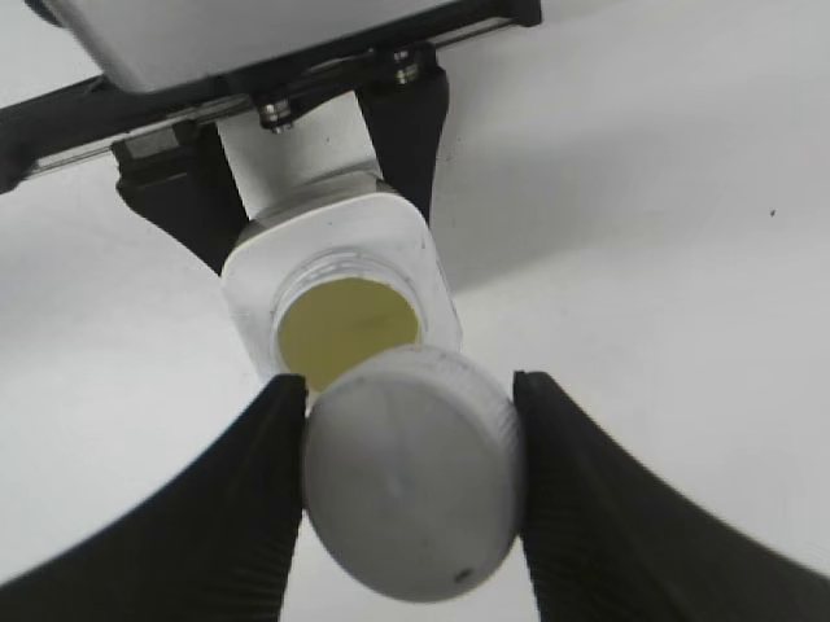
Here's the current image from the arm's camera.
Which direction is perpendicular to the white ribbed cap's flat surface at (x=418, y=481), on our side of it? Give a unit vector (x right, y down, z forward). [-0.19, 0.16, -0.97]
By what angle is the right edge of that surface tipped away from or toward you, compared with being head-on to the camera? 12 deg toward me
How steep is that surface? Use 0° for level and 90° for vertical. 15 deg
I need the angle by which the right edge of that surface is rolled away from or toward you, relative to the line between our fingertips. 12 deg toward me
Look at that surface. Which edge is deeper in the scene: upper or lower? The lower edge
